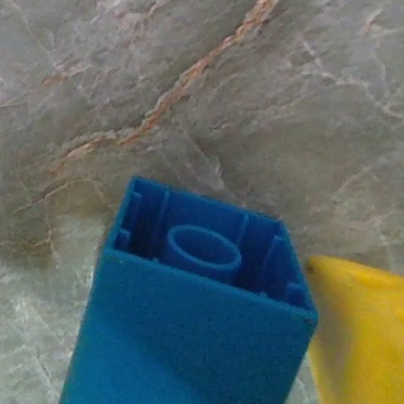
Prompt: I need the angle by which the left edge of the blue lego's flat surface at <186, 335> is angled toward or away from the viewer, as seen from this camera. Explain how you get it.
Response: Normal (right, down, forward): (-0.02, 0.34, -0.94)
Result: 4° away

